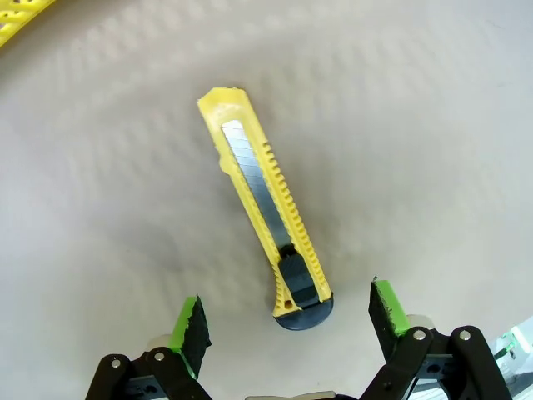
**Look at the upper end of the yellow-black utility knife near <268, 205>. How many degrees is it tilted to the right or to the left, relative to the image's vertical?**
23 degrees to the left.

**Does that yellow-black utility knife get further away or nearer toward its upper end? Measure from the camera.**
Nearer.

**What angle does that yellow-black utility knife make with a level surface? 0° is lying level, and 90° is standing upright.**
3 degrees.

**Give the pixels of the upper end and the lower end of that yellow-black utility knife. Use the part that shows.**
<218, 86> and <318, 324>

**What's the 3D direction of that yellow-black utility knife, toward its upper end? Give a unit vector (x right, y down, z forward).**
(-0.37, -0.89, -0.27)

